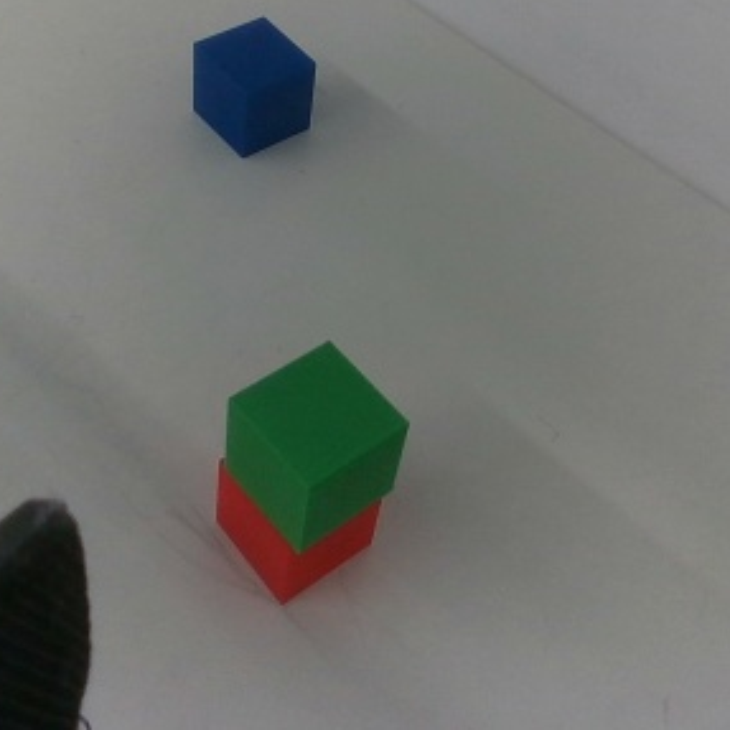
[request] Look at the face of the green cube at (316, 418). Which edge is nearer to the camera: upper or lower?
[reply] Lower
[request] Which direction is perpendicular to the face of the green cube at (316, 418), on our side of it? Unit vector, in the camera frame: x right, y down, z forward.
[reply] x=0.13, y=-0.55, z=-0.82
